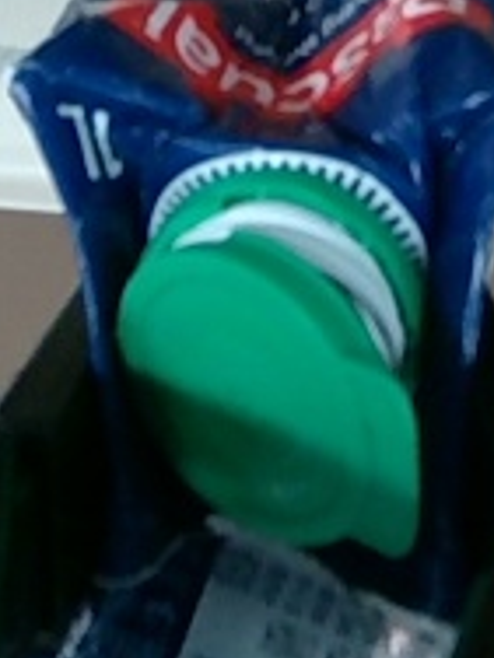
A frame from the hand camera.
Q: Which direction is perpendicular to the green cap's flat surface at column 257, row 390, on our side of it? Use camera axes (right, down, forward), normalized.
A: [-0.52, 0.49, -0.70]
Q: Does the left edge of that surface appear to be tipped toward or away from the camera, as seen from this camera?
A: Away
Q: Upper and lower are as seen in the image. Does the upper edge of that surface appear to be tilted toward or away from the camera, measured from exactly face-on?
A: Toward
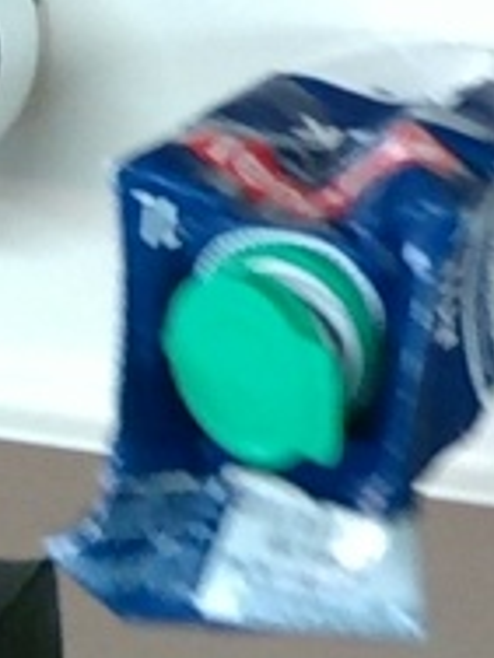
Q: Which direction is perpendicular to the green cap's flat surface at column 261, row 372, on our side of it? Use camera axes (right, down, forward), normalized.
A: [-0.47, 0.37, -0.80]
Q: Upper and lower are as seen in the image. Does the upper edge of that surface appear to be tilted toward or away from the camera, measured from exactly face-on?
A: Toward
